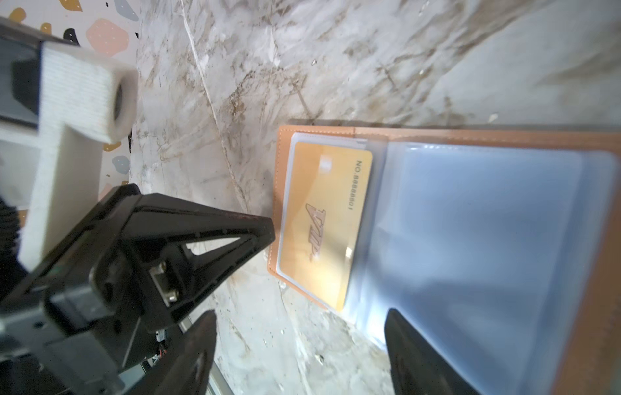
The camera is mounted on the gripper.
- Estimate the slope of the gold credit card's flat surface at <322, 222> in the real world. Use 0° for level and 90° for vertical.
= 1 deg
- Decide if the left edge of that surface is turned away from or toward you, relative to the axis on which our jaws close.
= Away from me
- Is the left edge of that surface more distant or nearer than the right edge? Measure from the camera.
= More distant
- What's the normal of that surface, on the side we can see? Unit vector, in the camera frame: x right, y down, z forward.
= x=-0.62, y=0.04, z=-0.78
